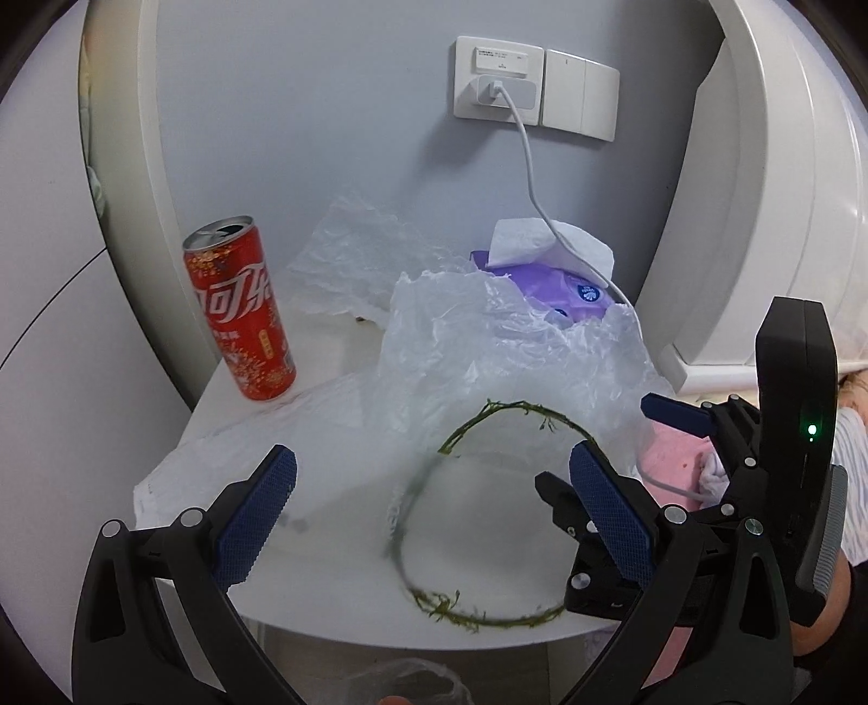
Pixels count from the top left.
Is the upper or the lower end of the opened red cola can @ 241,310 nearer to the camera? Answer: The upper end
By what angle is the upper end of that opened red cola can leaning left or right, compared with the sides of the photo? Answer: Left by 18°
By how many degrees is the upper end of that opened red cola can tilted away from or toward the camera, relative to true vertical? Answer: Away from the camera by 2°
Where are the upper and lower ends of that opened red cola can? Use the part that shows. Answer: 216,221 and 274,398
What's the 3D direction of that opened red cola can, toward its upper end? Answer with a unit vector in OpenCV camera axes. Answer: (0.04, -0.76, -0.65)
